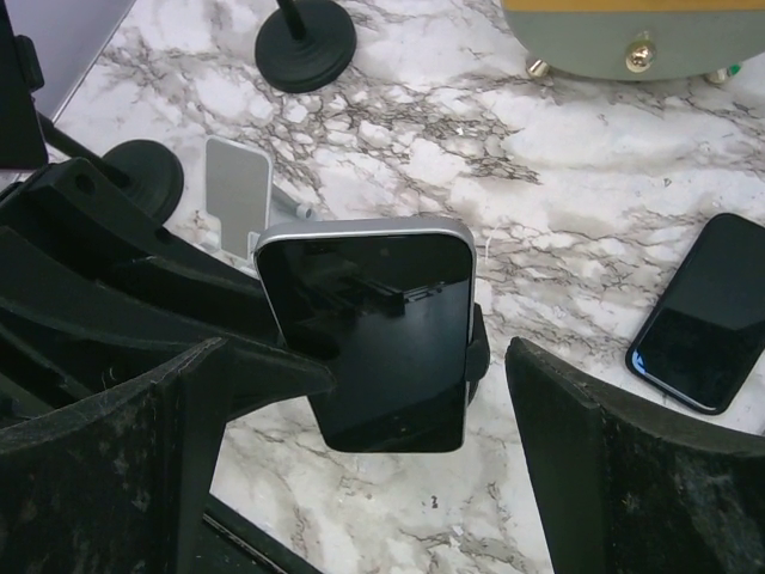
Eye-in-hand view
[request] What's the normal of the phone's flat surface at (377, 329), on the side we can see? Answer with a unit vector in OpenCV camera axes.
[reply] [-0.02, 0.65, -0.76]
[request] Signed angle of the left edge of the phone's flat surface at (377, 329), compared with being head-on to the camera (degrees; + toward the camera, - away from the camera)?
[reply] -2
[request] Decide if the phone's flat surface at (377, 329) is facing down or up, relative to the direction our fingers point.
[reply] Up.
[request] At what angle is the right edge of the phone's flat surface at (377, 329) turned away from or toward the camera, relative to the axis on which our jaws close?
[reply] Toward the camera by 1 deg.
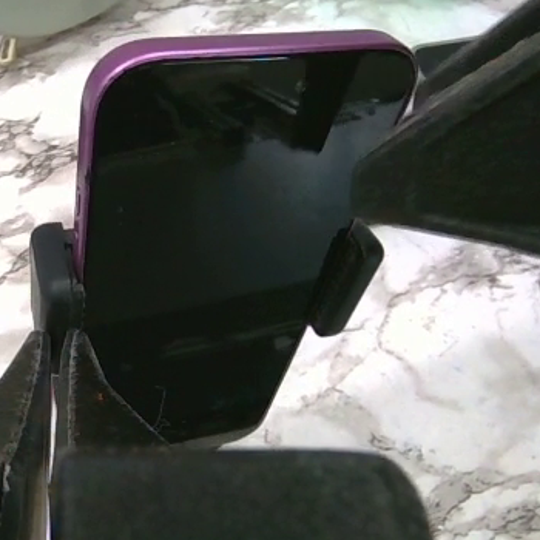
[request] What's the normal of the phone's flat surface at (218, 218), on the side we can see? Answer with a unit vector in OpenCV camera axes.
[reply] [0.42, 0.67, -0.61]
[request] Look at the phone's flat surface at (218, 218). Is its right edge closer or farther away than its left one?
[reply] Farther away.
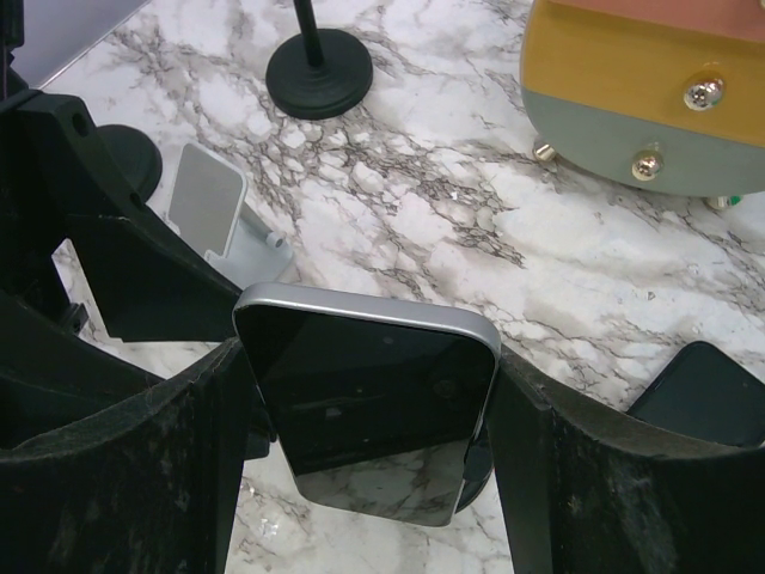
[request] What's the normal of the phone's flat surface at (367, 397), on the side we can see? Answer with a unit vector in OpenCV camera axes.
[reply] [-0.15, 0.68, -0.72]
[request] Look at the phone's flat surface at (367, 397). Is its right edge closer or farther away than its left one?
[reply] Closer.
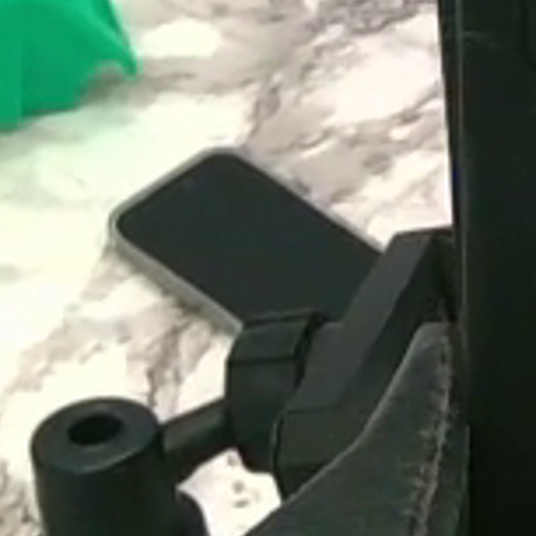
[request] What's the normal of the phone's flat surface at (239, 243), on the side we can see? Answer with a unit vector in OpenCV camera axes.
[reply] [0.07, -0.67, -0.74]
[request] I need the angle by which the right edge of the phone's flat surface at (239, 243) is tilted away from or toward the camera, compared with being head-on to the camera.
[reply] Away from the camera by 4 deg.
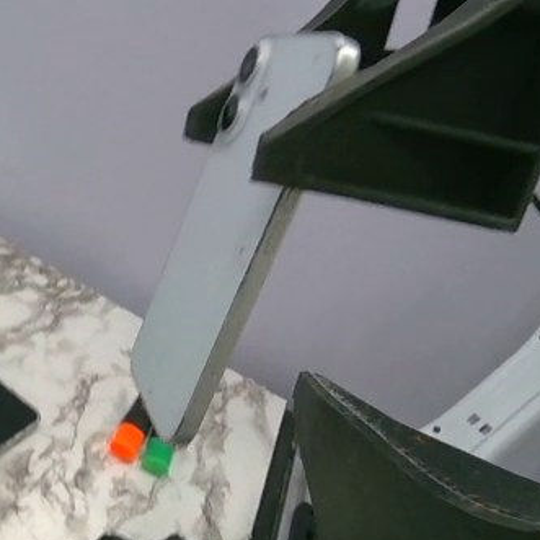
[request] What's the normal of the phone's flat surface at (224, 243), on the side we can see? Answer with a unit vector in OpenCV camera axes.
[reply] [-0.83, -0.26, -0.49]
